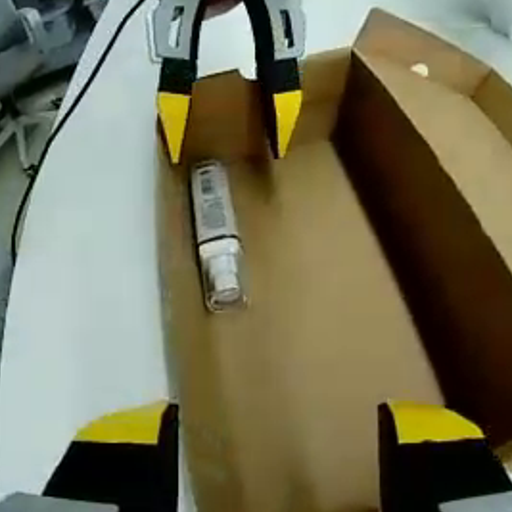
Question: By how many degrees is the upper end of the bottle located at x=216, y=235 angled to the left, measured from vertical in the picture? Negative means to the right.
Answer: 9

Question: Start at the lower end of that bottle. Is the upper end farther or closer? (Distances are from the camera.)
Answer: farther

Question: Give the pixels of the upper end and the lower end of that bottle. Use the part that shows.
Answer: x=206, y=161 and x=229, y=309

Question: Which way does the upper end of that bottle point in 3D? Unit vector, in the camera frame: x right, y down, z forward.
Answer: (-0.18, -0.86, 0.48)

